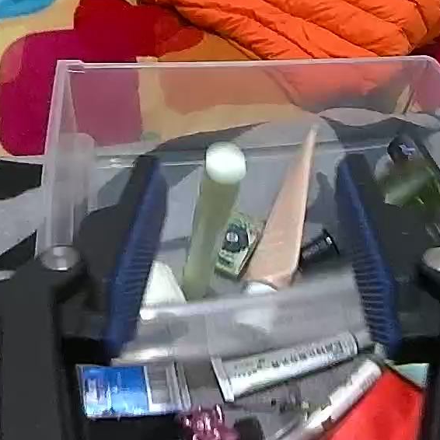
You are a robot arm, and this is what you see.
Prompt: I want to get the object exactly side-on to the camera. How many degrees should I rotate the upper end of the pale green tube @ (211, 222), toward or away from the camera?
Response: turn it 54° away from the camera

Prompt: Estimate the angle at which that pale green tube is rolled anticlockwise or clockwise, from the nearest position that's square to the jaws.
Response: 12° clockwise

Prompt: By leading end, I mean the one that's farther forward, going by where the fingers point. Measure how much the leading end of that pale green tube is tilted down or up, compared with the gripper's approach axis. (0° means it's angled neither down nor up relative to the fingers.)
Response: 74° down

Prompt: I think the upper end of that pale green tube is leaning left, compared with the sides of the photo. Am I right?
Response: no

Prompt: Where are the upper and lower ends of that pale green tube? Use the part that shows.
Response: (232, 144) and (191, 300)

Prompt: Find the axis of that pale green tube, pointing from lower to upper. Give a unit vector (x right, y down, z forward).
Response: (0.17, -0.60, -0.78)

